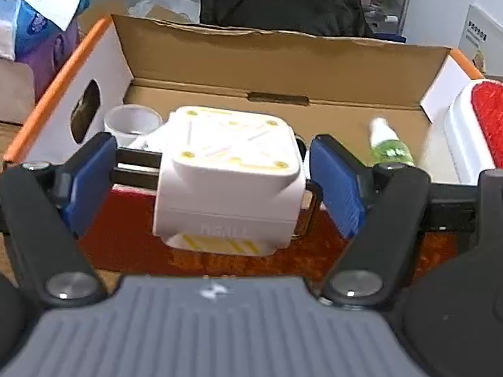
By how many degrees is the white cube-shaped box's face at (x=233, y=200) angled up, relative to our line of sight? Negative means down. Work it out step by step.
Normal (right, down, forward): (0.01, 0.50, -0.87)
Result: -31
